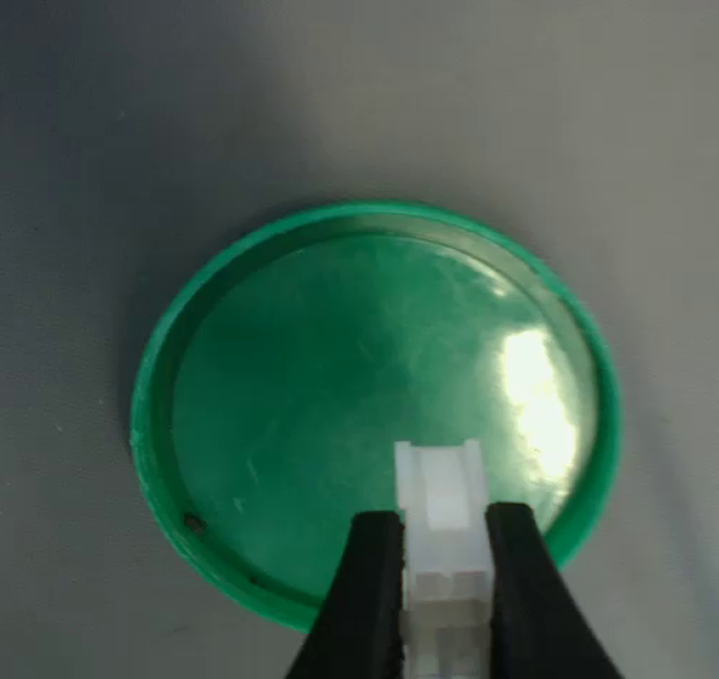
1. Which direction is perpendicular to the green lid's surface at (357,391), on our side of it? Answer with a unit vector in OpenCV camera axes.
[0.01, 0.36, -0.93]
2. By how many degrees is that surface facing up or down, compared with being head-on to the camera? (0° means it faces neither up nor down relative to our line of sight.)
24 degrees down.
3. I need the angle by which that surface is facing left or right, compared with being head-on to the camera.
1 degree right.
